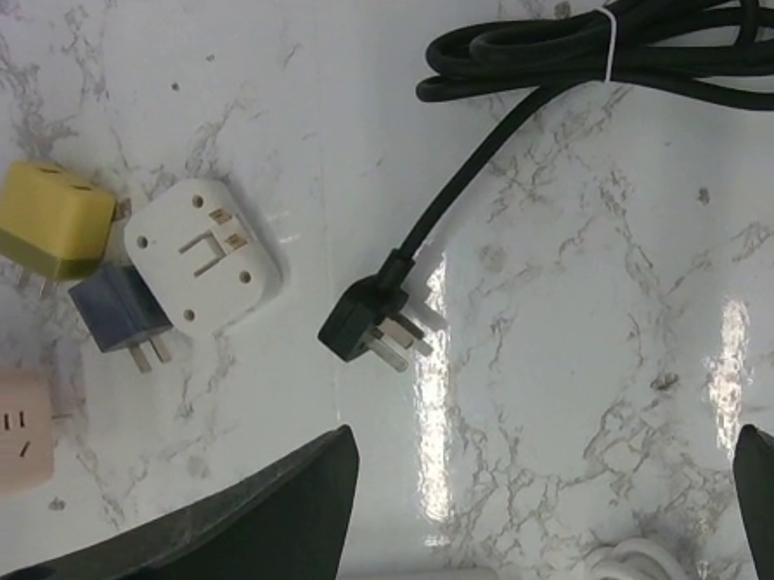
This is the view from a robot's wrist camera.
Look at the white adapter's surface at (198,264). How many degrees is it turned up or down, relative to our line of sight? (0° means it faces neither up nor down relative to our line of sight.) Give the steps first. Normal (right, down, forward): [-0.36, 0.10, -0.93]
Result: Down by 5°
